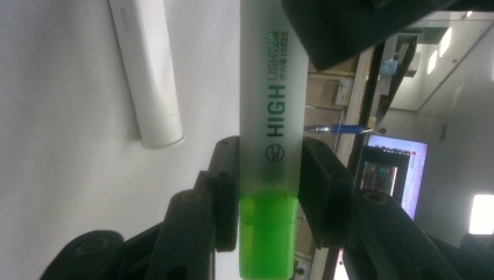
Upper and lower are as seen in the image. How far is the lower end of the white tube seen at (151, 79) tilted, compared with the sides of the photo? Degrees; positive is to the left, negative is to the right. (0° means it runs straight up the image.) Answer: -10
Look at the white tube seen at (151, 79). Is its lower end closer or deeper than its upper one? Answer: Deeper
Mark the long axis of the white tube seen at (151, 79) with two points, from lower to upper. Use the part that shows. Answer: (162, 147) and (137, 0)
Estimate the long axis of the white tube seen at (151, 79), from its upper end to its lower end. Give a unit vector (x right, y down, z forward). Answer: [0.03, 0.92, 0.38]
